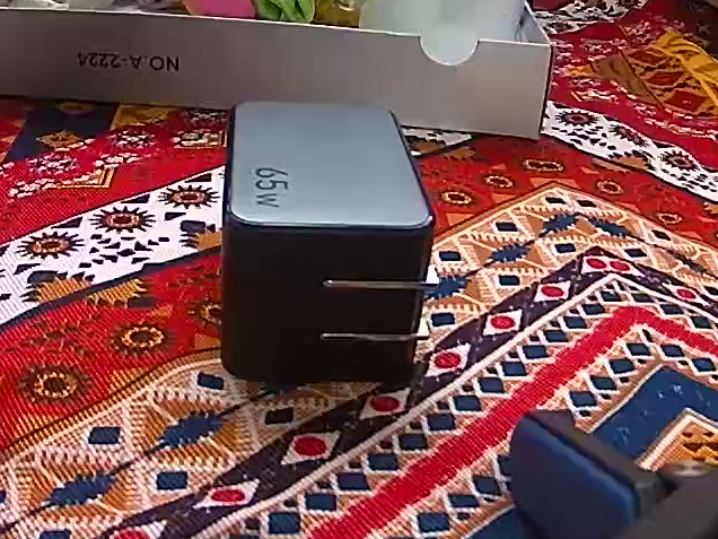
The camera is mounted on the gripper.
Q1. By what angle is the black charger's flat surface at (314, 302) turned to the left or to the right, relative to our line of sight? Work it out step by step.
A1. Normal (right, down, forward): (0.13, 0.46, -0.88)
Result: right by 5°

